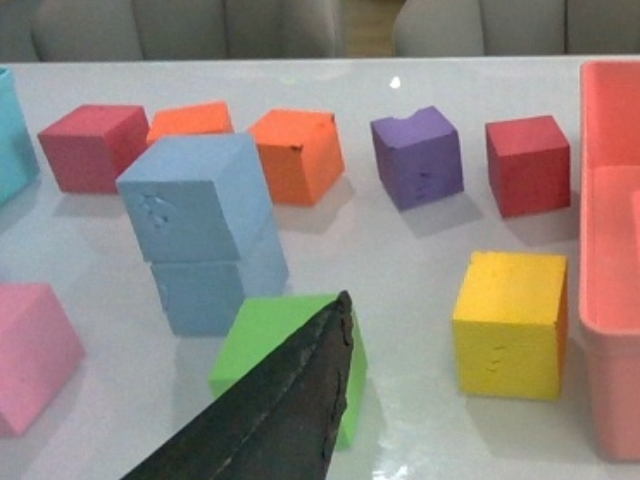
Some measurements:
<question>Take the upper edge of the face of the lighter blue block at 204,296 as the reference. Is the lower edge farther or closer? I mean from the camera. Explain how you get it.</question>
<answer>Normal (right, down, forward): [-0.26, 0.61, -0.75]
Result: Farther</answer>
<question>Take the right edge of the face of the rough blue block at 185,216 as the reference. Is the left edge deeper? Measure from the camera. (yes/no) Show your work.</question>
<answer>Normal (right, down, forward): [-0.22, 0.63, -0.74]
Result: Yes</answer>
